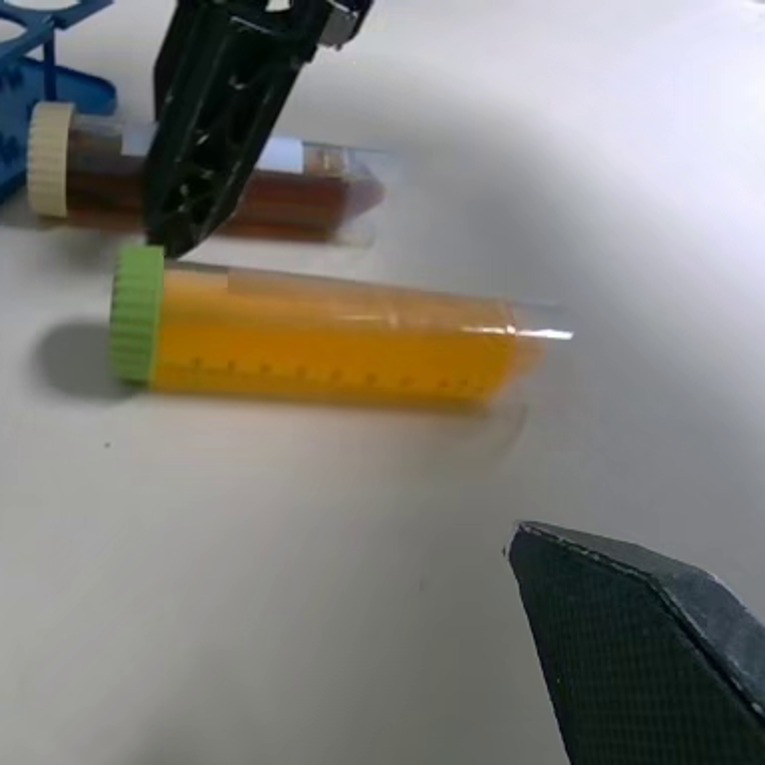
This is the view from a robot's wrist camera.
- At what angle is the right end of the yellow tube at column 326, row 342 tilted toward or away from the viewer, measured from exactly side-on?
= Away from the viewer by 14°
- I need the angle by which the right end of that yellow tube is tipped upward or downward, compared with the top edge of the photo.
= Downward by 5°
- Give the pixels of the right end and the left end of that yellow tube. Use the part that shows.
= column 562, row 364 and column 111, row 323
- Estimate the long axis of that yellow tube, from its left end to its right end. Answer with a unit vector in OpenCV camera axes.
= (0.95, 0.10, 0.30)
